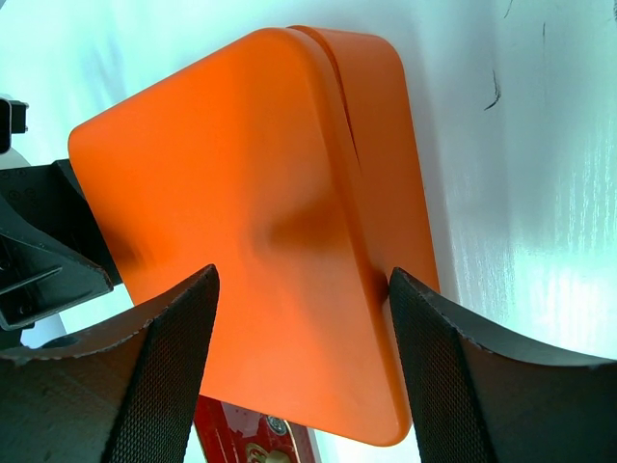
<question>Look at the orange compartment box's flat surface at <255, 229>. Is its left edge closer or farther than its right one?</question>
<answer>farther</answer>
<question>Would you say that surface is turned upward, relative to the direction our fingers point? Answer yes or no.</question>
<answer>yes</answer>
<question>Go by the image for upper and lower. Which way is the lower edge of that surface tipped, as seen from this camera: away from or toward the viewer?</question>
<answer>away</answer>
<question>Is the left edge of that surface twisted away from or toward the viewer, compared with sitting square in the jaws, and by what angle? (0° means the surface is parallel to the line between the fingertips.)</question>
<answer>away by 32°</answer>
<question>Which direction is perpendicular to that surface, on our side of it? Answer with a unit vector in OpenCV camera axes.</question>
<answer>[-0.54, 0.36, -0.76]</answer>
